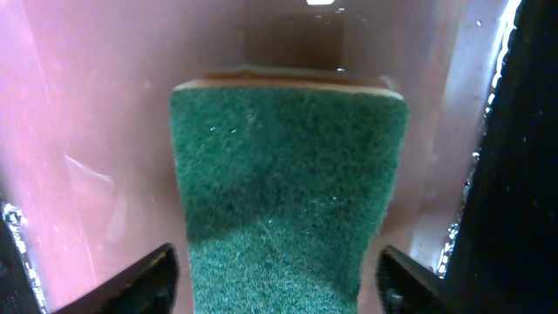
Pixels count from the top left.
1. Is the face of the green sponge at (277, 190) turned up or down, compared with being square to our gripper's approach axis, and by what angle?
3 deg up
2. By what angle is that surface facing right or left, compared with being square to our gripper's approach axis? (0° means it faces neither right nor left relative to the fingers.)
4 deg left
